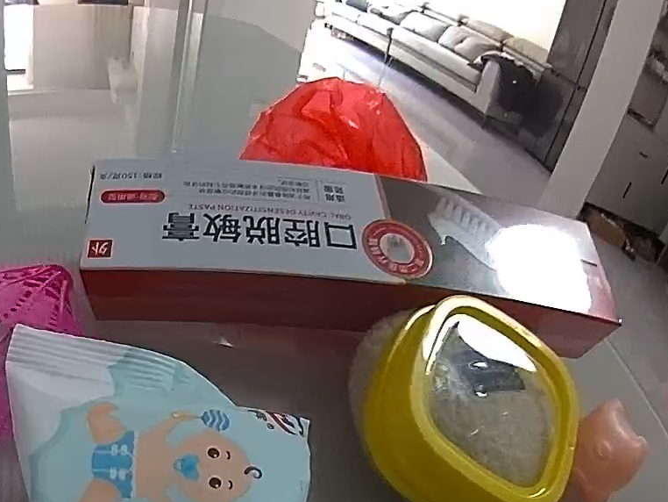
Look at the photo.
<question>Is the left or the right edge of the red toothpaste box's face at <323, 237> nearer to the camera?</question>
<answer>left</answer>
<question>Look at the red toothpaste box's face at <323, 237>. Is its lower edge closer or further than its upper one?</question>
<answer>closer</answer>
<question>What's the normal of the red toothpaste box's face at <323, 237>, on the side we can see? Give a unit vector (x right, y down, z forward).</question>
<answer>x=0.23, y=-0.61, z=-0.76</answer>
